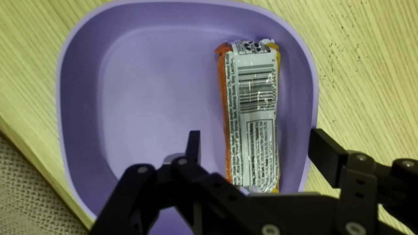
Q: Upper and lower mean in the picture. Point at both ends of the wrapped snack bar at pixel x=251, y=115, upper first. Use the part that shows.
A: x=250, y=40 and x=252, y=192
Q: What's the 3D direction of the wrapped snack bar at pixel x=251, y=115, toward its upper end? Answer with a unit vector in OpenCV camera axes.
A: x=-0.05, y=-0.97, z=-0.23
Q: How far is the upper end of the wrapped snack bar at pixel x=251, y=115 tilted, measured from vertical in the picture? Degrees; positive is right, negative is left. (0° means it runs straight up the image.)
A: -1
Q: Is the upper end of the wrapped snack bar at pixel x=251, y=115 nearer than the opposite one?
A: yep
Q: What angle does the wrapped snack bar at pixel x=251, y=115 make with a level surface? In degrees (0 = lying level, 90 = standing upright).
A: 1 degree
